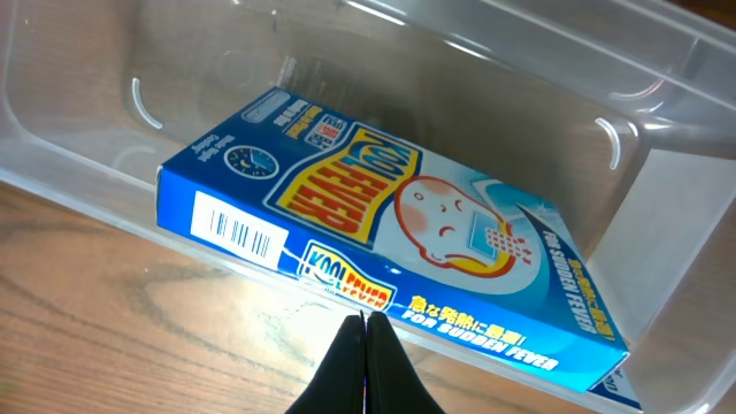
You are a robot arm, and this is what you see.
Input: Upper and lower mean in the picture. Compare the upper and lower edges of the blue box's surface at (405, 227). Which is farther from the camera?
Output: Upper
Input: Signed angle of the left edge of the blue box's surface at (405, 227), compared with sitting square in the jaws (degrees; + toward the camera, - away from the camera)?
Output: 19
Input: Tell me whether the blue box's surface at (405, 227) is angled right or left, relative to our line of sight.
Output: Right
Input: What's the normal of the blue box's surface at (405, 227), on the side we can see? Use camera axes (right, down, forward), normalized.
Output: (0.33, -0.74, -0.58)
